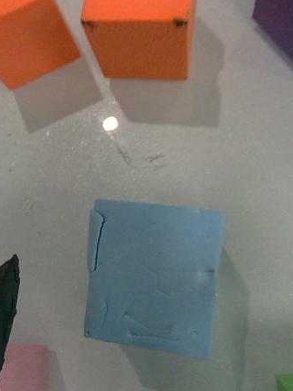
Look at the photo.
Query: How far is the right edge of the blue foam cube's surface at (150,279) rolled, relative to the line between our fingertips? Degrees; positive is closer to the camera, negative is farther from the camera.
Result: 11
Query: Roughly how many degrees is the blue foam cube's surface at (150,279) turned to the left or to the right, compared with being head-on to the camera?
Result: left by 6°
